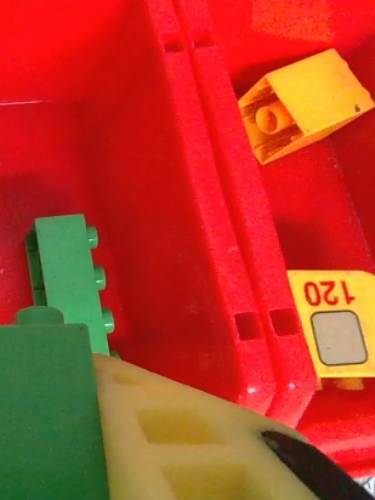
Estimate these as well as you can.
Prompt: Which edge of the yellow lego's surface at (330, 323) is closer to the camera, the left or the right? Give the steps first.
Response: Normal (right, down, forward): x=0.44, y=-0.19, z=-0.88
Result: left

